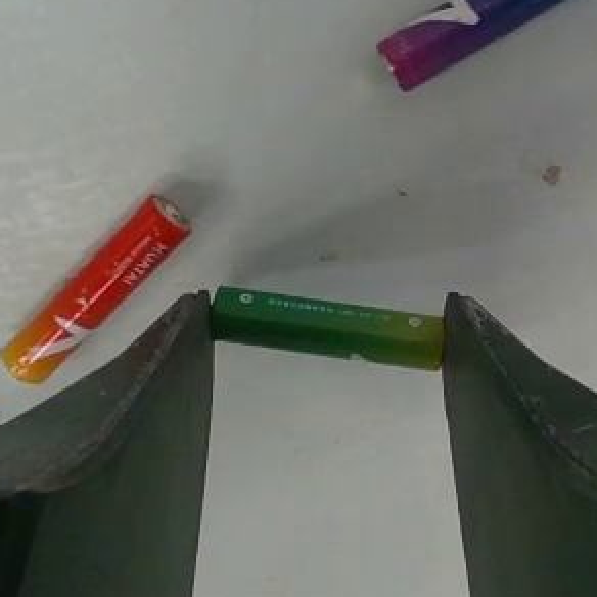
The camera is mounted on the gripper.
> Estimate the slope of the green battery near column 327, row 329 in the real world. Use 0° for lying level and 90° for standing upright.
14 degrees
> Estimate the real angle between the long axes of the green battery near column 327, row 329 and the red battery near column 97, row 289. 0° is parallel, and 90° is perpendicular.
53 degrees
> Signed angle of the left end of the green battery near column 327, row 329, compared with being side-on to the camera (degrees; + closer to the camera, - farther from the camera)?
-3
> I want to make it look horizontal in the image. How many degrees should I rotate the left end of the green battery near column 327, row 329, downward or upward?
turn it down by 9 degrees
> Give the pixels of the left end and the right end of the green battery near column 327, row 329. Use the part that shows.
column 211, row 312 and column 443, row 347
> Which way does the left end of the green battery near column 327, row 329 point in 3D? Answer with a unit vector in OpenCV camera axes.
x=-0.98, y=-0.15, z=0.09
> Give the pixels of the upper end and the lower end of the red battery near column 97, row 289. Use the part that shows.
column 176, row 208 and column 14, row 375
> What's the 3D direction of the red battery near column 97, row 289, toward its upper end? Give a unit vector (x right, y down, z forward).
x=0.70, y=-0.68, z=-0.23
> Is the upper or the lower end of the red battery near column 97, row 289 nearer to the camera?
upper
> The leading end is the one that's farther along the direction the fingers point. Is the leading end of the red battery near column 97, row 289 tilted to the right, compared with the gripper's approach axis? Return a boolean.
true
